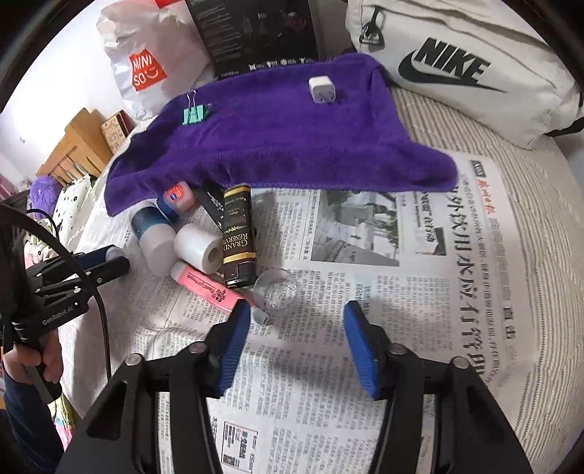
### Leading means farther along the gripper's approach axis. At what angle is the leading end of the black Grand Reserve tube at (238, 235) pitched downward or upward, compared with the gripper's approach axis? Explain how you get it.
Ends: upper (238, 183); lower (240, 287)
Axis, lower to upper (right, down, forward): x=-0.13, y=-0.88, z=0.46
Fingers: x=0.02, y=-0.21, z=0.98
Result: upward by 50°

